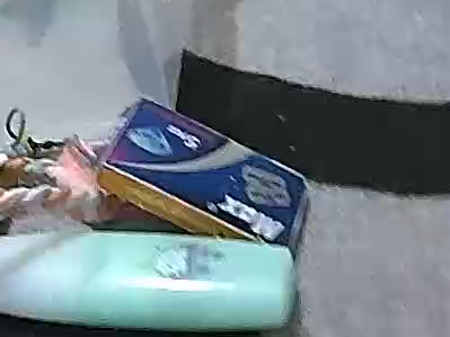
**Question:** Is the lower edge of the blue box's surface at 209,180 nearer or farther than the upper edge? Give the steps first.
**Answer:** Normal (right, down, forward): x=0.34, y=-0.61, z=-0.72
Result: nearer

